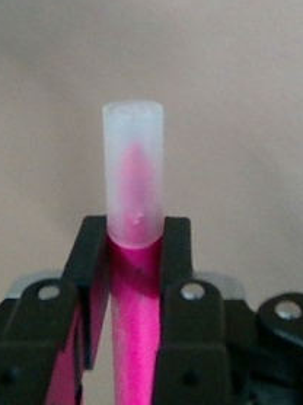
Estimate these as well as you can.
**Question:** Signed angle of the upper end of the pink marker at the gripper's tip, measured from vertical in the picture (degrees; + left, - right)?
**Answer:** 0

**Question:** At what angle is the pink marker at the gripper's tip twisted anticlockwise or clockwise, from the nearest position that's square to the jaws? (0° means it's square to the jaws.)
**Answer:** clockwise by 2 degrees

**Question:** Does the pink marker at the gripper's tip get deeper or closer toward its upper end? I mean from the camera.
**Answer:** closer

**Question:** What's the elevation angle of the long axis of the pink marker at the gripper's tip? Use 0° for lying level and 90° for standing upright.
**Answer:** 3 degrees

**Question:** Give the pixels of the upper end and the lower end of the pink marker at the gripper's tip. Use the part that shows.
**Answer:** (133, 101) and (135, 404)

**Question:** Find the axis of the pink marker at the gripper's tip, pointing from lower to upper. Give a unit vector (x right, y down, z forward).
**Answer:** x=0.00, y=-0.90, z=-0.43

